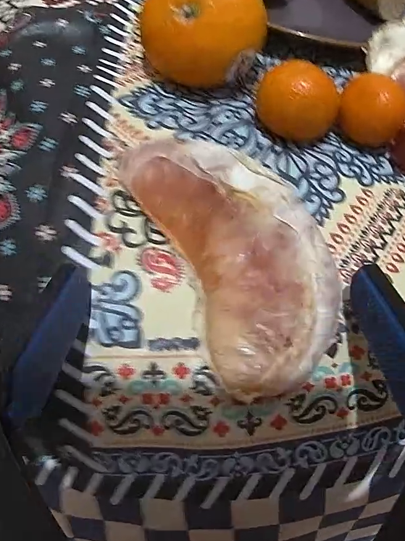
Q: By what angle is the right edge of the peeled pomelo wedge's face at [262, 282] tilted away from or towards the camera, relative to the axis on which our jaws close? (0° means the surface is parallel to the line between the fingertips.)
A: 15° towards
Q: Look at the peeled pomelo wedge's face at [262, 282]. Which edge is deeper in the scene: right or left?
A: left
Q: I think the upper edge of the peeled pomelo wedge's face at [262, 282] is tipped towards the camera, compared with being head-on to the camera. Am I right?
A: no
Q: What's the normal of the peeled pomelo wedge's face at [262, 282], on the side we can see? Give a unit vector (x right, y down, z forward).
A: x=-0.29, y=-0.20, z=-0.94
